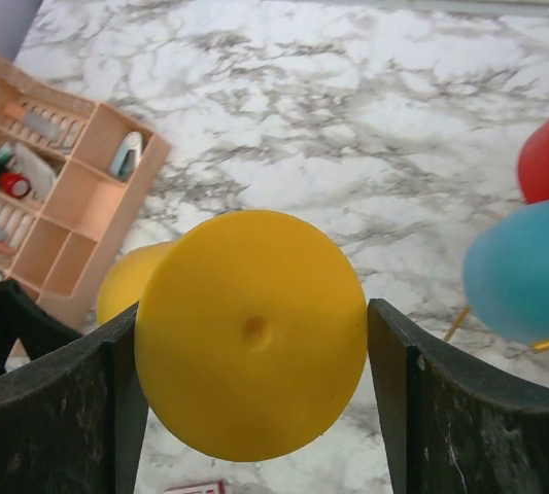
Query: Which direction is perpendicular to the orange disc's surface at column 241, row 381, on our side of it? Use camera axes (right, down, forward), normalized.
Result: x=0.23, y=-0.10, z=-0.97
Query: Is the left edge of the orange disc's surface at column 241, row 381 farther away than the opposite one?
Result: No
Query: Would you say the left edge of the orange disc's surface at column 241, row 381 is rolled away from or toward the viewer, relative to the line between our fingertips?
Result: Toward
